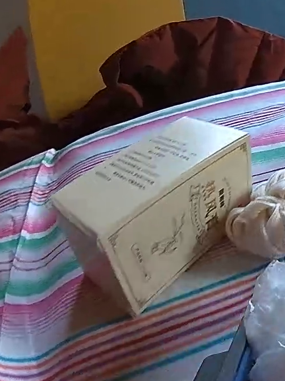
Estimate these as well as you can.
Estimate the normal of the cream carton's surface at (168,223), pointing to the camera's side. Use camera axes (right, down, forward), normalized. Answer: x=0.58, y=0.28, z=-0.76
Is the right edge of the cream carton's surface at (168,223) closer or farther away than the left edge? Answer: farther away
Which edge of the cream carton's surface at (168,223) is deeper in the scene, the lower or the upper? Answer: lower
